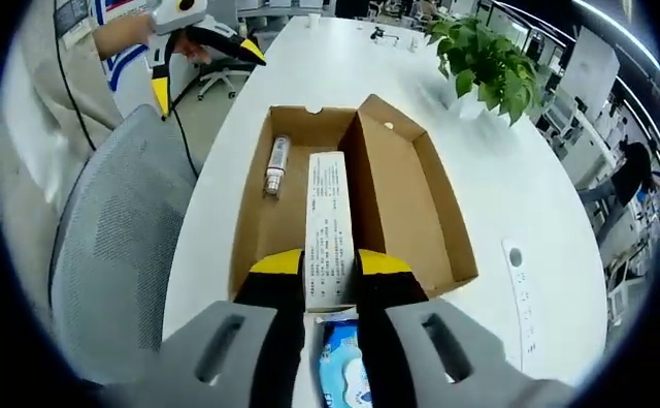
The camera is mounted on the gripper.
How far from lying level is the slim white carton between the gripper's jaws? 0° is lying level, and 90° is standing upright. 7 deg
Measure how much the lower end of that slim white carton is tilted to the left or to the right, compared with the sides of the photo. 1 deg left
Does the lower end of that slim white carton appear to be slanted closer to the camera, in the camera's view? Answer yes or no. Yes
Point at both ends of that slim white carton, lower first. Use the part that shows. x=327, y=313 and x=330, y=152
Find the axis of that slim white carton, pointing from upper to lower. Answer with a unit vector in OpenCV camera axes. (-0.01, 0.79, -0.61)
